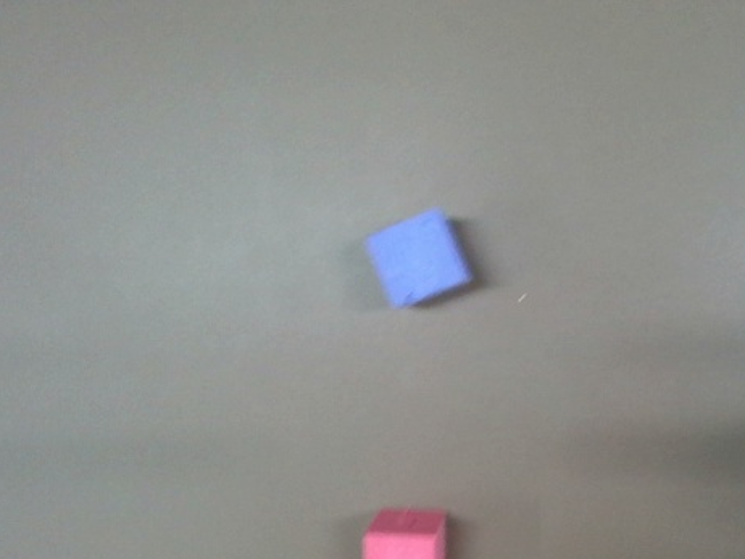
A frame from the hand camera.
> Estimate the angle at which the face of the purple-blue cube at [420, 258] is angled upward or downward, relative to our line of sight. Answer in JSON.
{"direction": "up", "degrees": 2}
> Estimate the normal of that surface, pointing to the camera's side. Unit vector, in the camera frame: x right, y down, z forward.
[-0.21, 0.01, -0.98]
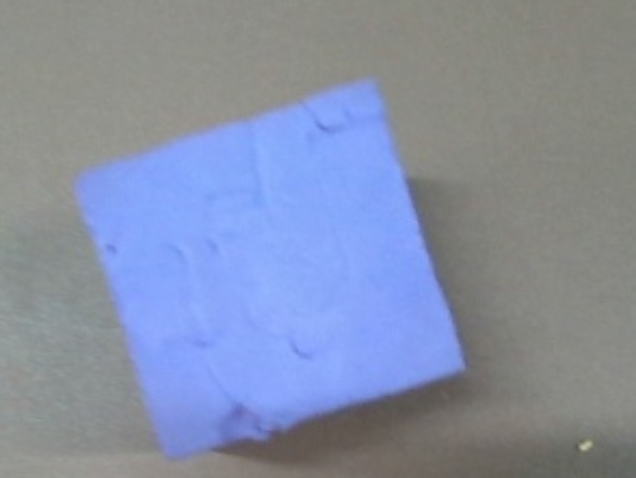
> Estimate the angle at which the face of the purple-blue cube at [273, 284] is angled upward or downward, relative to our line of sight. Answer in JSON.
{"direction": "up", "degrees": 8}
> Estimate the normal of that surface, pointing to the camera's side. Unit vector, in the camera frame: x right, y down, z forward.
[0.04, -0.19, -0.98]
